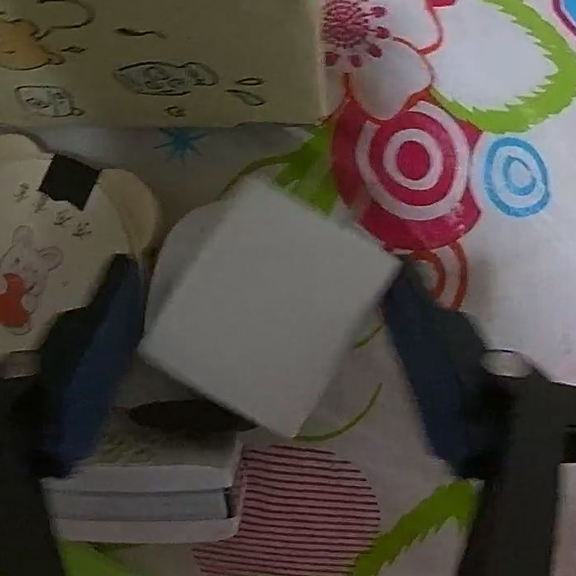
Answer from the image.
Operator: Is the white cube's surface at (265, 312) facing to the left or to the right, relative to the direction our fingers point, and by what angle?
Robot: 3° to the right
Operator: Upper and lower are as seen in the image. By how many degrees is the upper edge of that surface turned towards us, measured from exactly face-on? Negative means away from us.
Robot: 3
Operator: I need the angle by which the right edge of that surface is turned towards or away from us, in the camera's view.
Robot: 3° away from us
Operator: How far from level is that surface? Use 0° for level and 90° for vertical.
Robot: 4°
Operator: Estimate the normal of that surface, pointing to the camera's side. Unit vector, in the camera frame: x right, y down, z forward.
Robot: x=0.10, y=0.01, z=-1.00
